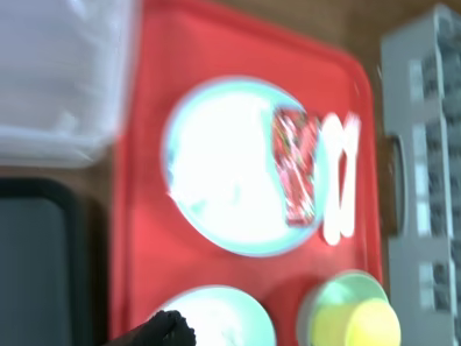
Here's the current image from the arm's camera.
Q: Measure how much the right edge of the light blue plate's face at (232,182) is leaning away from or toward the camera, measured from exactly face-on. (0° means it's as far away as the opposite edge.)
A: Away from the camera by 23°
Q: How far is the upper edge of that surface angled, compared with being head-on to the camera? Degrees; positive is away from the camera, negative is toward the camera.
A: 10
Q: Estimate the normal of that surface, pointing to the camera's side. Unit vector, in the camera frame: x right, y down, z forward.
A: x=0.39, y=-0.18, z=-0.90
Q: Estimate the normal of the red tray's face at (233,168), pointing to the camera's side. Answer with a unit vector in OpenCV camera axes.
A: x=0.36, y=-0.18, z=-0.91
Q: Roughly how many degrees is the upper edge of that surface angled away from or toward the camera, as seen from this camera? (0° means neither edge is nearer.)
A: Away from the camera by 12°
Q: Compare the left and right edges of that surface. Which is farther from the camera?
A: The right edge
